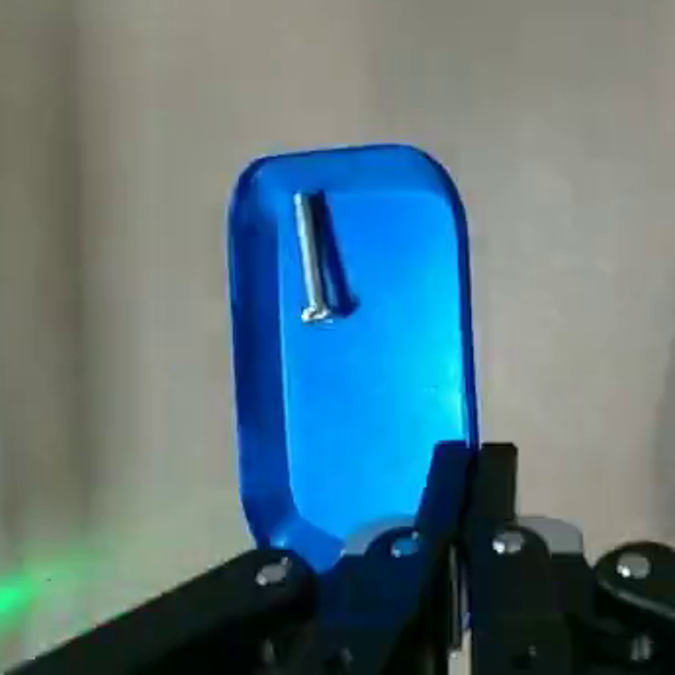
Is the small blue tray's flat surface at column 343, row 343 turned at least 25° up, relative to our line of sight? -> no
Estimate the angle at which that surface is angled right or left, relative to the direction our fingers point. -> 13° left
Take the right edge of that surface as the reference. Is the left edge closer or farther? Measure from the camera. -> farther
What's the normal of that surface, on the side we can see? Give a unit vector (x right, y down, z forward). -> x=-0.45, y=0.21, z=-0.87
